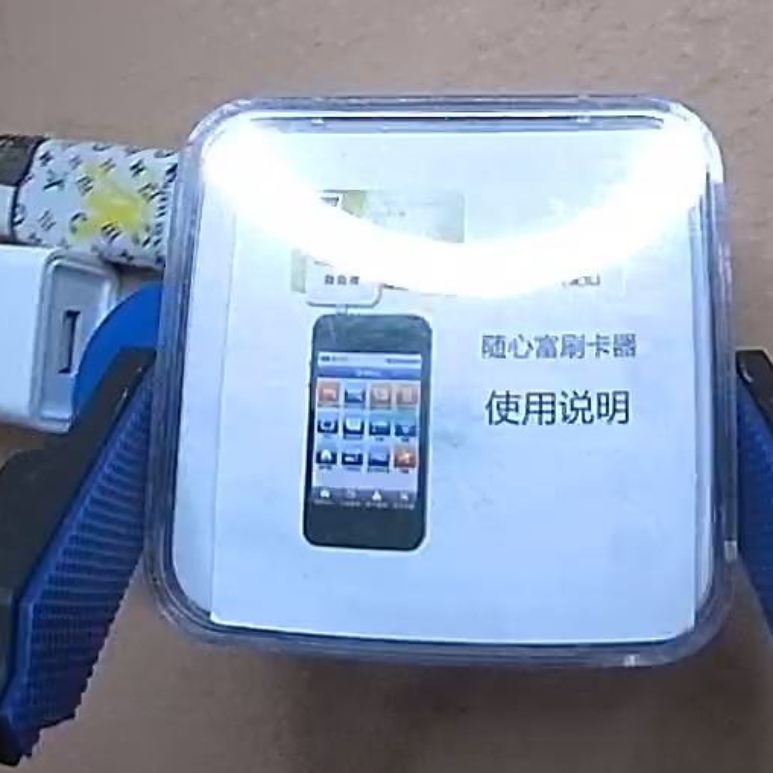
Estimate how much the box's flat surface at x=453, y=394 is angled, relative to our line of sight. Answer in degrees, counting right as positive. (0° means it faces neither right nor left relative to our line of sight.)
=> -6
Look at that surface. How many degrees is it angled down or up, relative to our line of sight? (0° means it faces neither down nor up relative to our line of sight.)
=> 2° up.
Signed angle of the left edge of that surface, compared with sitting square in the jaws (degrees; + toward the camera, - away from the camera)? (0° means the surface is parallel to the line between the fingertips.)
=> -7
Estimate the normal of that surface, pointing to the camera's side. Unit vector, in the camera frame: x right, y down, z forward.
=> (-0.17, -0.05, -0.98)
